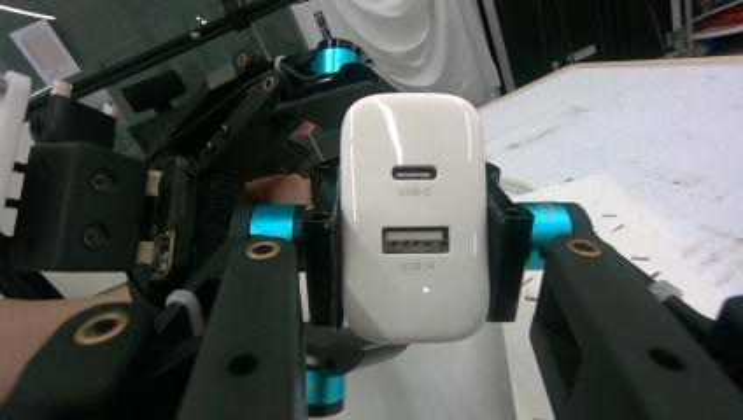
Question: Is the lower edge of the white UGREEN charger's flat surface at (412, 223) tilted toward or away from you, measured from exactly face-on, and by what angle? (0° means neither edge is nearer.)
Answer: 6 degrees toward

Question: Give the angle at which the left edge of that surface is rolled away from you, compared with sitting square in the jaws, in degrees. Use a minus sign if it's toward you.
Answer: 1

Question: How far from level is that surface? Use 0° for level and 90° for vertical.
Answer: 60 degrees

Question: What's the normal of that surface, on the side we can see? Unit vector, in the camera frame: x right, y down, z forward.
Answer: x=-0.01, y=-0.13, z=-0.99

